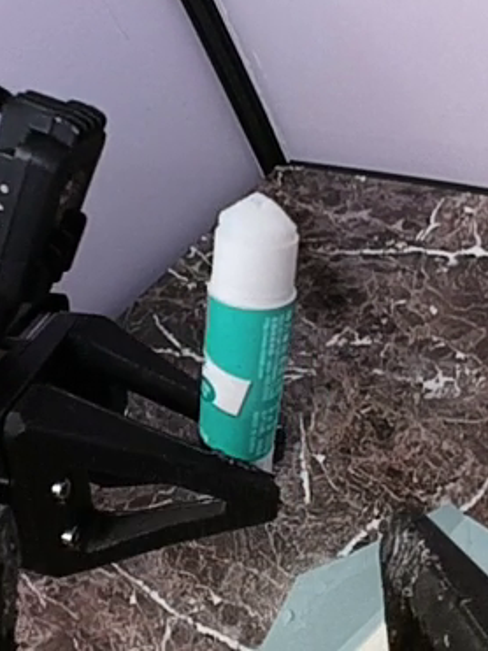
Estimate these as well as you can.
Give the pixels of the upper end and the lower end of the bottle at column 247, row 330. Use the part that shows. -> column 258, row 194 and column 234, row 466
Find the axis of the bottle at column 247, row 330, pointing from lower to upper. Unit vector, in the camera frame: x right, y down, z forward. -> (0.07, -0.90, -0.43)
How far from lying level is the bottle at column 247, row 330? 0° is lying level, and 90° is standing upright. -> 58°
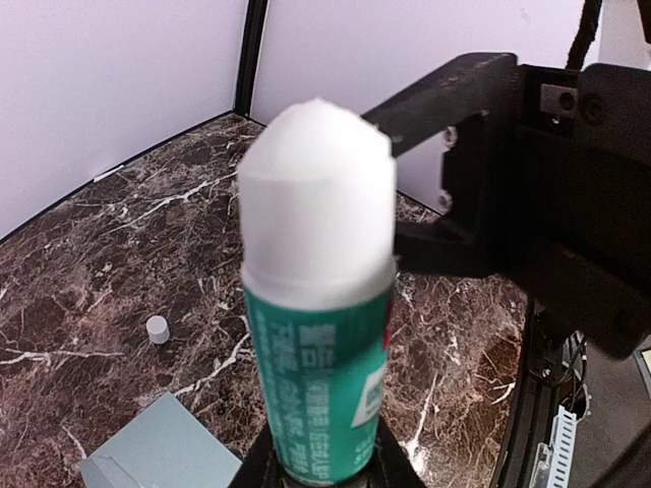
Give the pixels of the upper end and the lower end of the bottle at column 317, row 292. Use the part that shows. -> column 305, row 99 and column 330, row 485
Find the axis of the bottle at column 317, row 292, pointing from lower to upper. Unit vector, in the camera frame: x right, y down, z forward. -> (-0.05, -0.95, -0.32)
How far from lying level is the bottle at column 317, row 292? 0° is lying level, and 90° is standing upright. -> 59°
